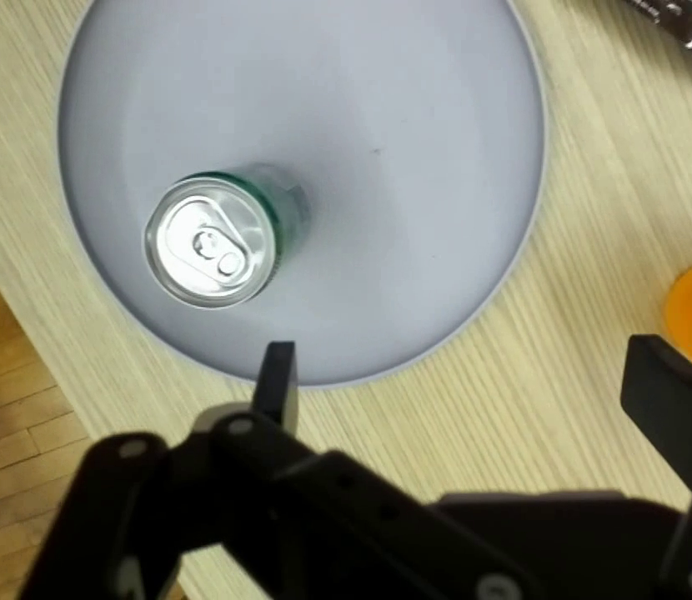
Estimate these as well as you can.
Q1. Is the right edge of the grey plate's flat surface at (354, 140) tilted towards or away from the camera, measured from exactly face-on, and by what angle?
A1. Towards by 4°

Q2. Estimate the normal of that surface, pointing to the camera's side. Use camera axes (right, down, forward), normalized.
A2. [-0.08, 0.18, -0.98]

